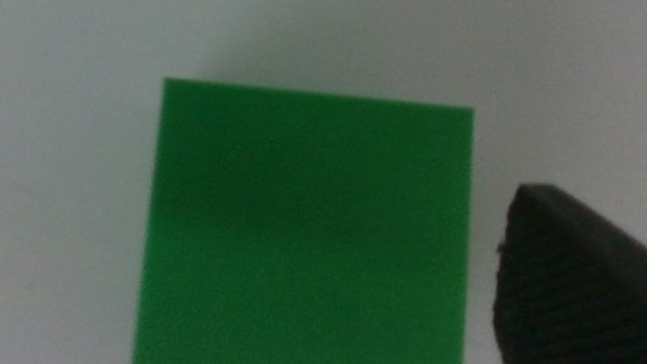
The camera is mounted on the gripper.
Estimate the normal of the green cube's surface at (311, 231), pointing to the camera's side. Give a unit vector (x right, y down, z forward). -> x=0.13, y=0.02, z=-0.99
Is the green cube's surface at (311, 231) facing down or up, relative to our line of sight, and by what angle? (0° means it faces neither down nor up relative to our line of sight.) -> Down by 4°
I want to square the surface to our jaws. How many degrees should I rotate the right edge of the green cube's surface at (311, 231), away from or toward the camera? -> Turn it away from the camera by 1°
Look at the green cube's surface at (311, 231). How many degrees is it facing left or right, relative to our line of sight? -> Right by 7°
